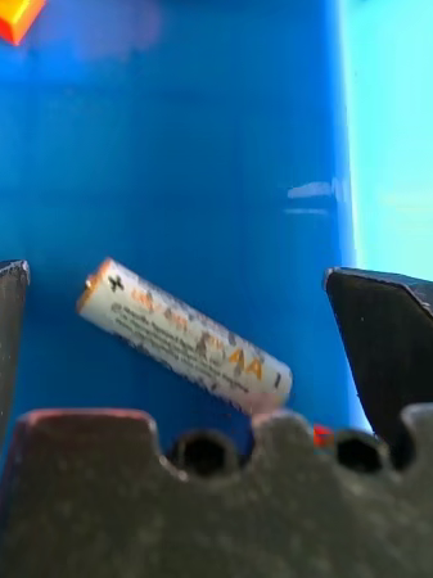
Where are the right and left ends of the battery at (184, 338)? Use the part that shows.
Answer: (287, 401) and (86, 279)
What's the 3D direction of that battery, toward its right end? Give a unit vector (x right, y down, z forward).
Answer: x=0.78, y=0.51, z=0.36
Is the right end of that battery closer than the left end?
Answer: Nope.
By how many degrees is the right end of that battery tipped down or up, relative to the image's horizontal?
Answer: Down by 31°.
